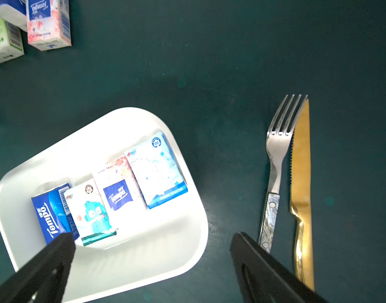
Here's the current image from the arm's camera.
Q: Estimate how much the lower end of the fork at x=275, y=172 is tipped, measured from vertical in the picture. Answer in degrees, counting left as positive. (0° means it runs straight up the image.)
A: 8
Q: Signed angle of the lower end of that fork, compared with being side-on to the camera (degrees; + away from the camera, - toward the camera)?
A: 4
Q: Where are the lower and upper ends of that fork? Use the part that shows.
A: x=263, y=250 and x=286, y=94
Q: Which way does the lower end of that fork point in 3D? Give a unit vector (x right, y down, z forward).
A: (-0.13, 0.99, 0.02)
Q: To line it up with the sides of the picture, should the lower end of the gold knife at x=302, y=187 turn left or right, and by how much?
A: Turn it 2° left.
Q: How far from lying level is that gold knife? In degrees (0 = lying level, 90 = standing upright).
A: 1°.
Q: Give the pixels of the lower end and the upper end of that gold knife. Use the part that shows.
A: x=304, y=287 and x=299, y=100
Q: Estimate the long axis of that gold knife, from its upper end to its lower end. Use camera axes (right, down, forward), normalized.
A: (0.04, 1.00, 0.04)
